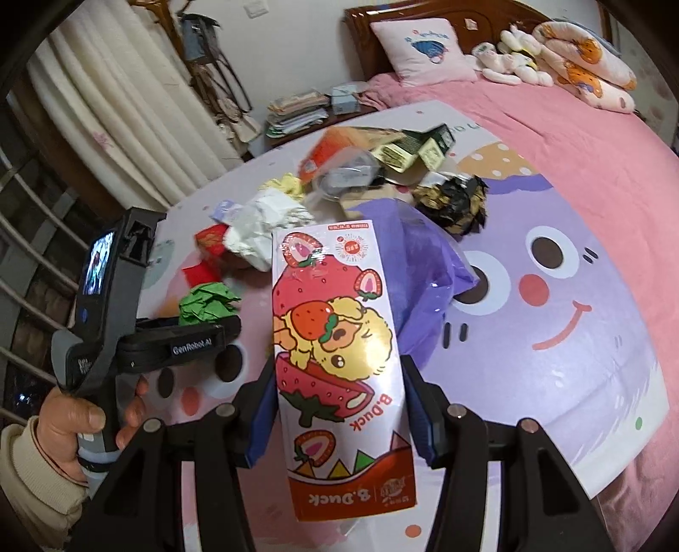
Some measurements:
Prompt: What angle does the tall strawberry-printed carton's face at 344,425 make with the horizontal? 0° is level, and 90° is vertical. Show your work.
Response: Normal (right, down, forward): [-0.01, -0.51, -0.86]
Up: [-0.29, -0.53, -0.80]
Result: 16 degrees.

